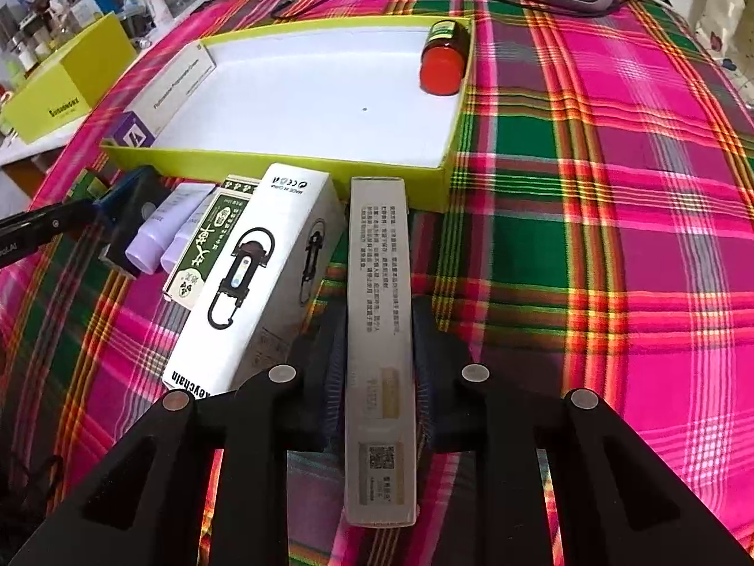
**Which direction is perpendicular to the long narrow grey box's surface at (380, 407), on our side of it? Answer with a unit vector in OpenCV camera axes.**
x=-0.03, y=-0.37, z=-0.93

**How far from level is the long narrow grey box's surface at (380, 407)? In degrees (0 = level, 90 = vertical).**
9 degrees

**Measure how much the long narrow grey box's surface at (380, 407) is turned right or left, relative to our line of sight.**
Left by 1 degree

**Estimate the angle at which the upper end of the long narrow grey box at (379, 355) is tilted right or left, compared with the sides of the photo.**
Left by 1 degree

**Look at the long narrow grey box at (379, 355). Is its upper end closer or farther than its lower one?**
Farther

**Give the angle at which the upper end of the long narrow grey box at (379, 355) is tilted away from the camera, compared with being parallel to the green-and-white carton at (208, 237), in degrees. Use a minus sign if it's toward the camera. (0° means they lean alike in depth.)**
3

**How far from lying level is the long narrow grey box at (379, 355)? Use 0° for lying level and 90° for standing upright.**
1 degree

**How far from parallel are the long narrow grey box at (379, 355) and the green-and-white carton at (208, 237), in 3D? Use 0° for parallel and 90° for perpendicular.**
18 degrees

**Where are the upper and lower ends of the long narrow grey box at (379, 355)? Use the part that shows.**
(378, 177) and (382, 528)

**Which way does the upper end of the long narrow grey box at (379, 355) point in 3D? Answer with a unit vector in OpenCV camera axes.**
x=0.00, y=-0.92, z=0.38

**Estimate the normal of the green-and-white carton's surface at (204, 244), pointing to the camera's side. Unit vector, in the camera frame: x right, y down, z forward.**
x=-0.20, y=-0.39, z=-0.90

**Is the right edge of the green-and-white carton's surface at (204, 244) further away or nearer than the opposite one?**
Nearer

